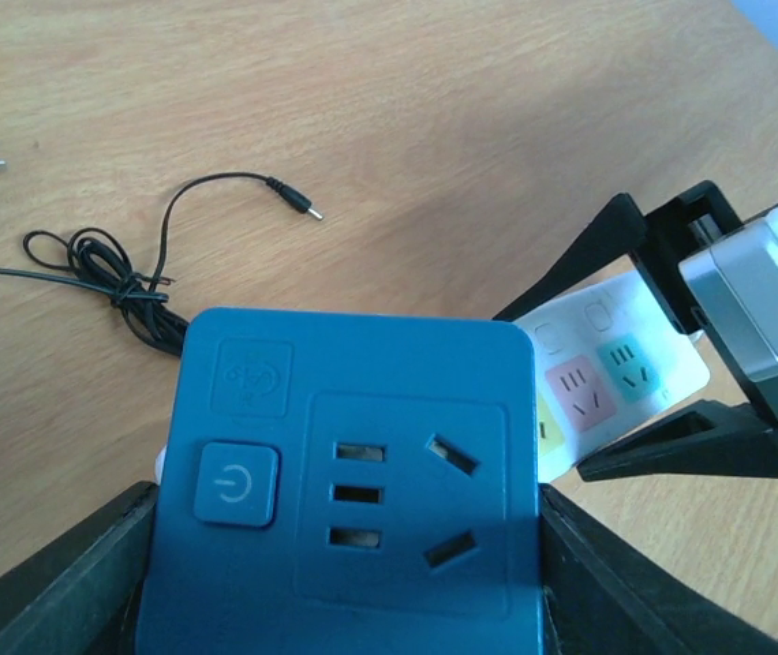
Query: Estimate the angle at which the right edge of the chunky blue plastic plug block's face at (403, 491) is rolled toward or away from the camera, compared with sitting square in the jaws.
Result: Toward by 2 degrees.
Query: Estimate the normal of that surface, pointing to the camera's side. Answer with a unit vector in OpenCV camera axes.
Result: (0.04, -0.30, -0.95)
